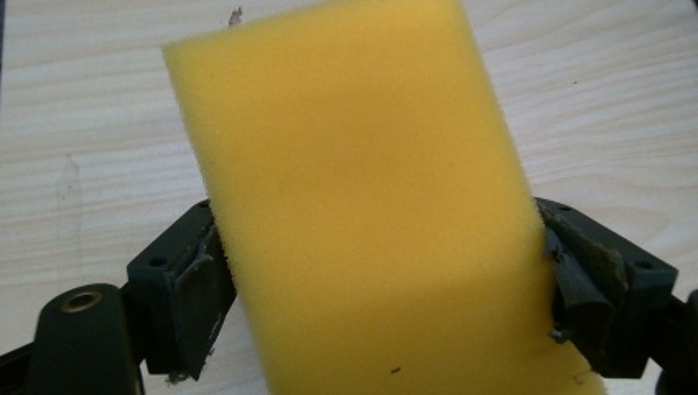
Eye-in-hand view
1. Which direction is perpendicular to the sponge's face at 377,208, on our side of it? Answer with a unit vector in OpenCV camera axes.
[0.07, -0.09, -0.99]
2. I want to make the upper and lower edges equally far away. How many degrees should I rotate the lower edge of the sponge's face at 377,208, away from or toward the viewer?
Turn it away from the viewer by 4 degrees
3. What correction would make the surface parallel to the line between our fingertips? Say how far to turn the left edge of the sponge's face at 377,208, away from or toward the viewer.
Turn it away from the viewer by 4 degrees
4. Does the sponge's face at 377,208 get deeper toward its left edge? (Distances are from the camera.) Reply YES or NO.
NO
